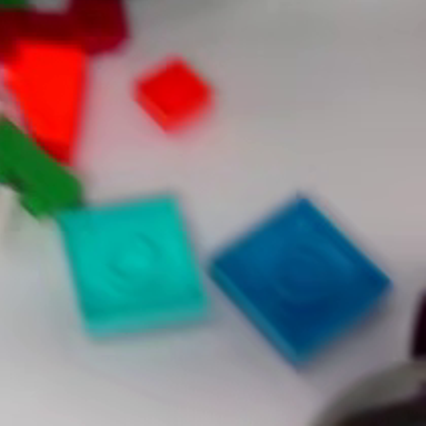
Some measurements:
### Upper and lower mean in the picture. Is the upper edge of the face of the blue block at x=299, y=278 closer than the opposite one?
nope

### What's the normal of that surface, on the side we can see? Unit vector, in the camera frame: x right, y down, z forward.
(0.07, -0.41, -0.91)

